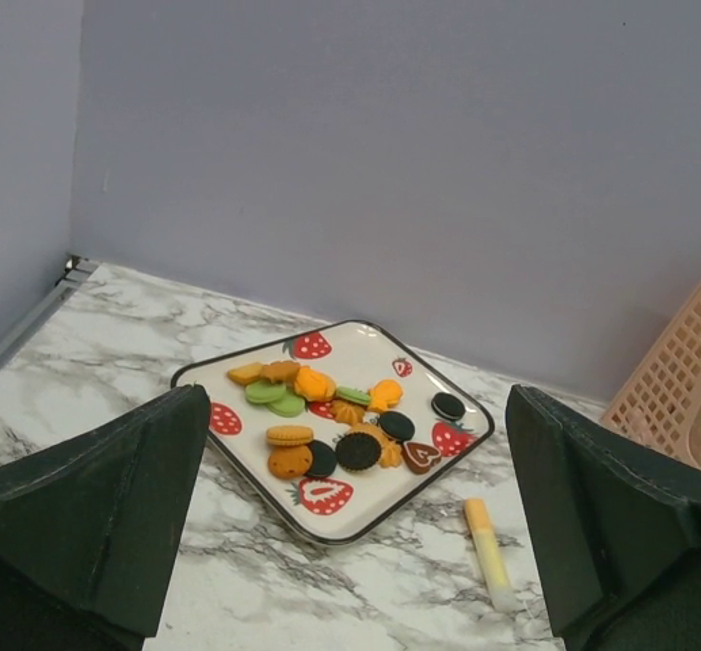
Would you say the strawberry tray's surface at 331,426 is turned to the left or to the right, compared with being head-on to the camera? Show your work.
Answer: Normal (right, down, forward): (0.32, -0.81, -0.49)
Result: to the right
